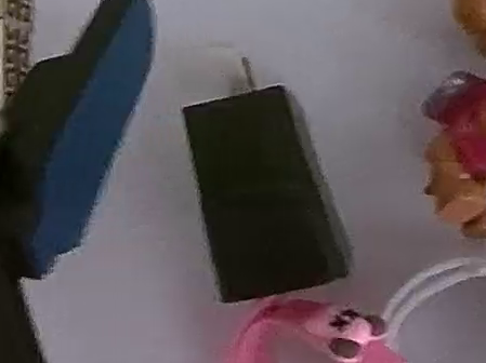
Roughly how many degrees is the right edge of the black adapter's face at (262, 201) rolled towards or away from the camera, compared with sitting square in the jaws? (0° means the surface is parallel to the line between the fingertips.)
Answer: 6 degrees towards
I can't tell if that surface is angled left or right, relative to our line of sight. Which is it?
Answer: Left
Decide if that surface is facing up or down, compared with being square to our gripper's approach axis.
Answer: Up
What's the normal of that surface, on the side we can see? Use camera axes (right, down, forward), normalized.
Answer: [-0.22, 0.01, -0.98]
